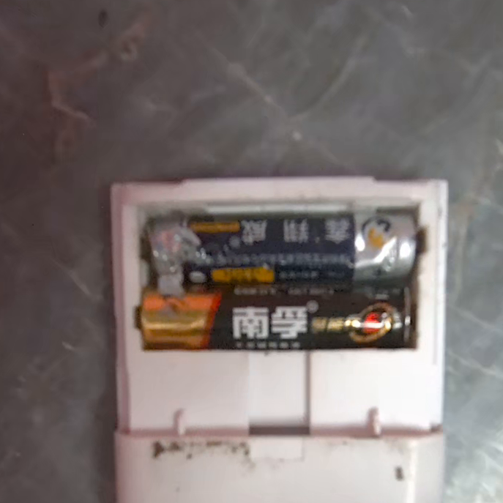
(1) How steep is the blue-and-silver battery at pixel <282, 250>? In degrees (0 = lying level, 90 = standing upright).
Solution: 1°
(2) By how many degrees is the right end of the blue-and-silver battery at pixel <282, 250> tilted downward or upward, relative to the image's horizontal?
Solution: up by 1°
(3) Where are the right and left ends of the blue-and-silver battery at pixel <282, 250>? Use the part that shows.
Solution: <417, 247> and <148, 253>
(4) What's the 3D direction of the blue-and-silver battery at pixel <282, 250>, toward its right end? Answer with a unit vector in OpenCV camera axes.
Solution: [1.00, -0.03, -0.04]
